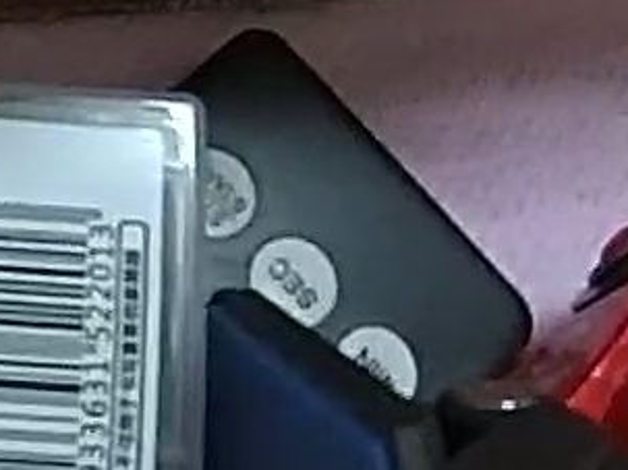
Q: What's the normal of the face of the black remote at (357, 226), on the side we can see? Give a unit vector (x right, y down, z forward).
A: [0.40, -0.37, -0.84]
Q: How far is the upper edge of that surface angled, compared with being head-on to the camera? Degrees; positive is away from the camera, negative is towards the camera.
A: 24
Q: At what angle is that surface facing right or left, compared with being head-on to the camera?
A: 27 degrees right
